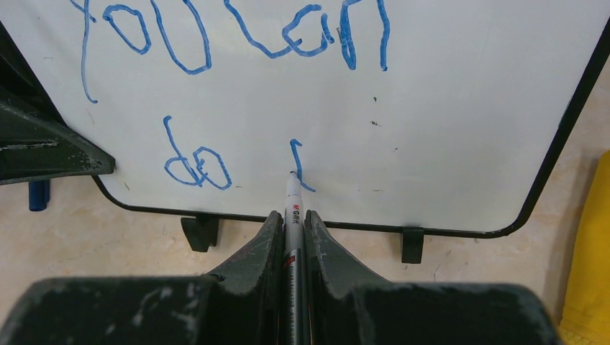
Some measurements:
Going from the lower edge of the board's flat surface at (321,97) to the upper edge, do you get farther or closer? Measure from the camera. closer
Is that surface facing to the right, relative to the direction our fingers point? no
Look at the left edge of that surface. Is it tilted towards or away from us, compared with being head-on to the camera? away
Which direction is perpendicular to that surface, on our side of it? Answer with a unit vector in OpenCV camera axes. [-0.20, 0.60, -0.77]
